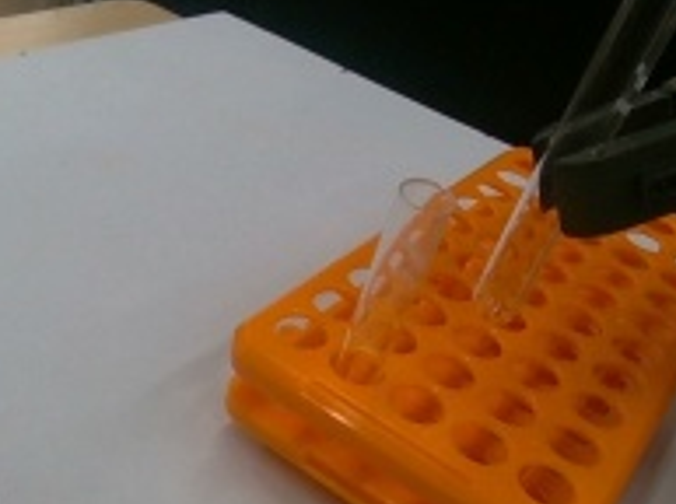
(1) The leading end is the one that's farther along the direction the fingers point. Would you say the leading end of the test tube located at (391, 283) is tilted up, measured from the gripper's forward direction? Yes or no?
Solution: no
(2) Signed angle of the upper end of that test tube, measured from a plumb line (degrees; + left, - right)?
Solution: -4
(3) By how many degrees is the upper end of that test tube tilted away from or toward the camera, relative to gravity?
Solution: toward by 11°
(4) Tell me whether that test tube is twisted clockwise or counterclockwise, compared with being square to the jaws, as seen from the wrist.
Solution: clockwise
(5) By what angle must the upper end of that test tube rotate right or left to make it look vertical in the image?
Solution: turn it left by 24°
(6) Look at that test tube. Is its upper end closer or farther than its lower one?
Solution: closer
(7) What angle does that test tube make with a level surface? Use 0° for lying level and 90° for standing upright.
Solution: 78°
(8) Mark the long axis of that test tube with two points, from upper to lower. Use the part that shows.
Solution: (436, 183) and (349, 378)
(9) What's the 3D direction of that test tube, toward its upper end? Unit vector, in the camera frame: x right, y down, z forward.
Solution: [0.24, -0.69, -0.68]
